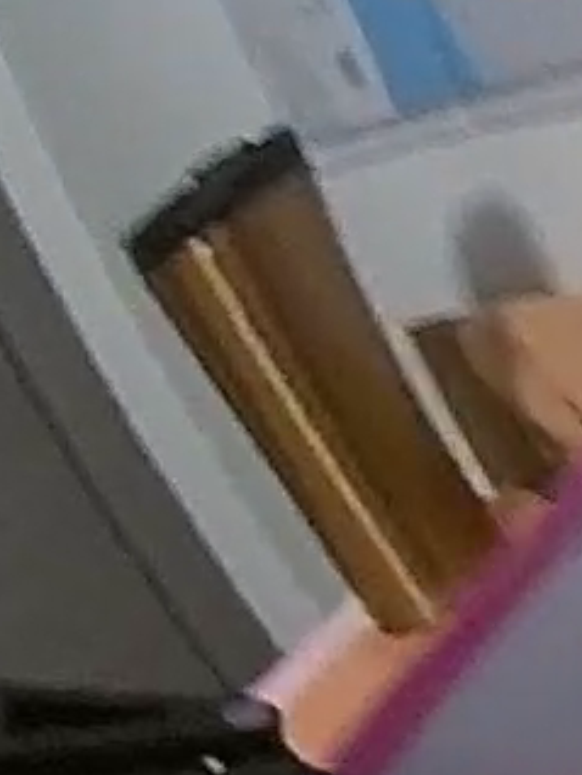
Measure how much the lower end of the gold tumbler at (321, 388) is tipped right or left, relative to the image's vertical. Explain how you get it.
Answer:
Ends: lower (458, 597); upper (198, 171)
Result: 31 deg right
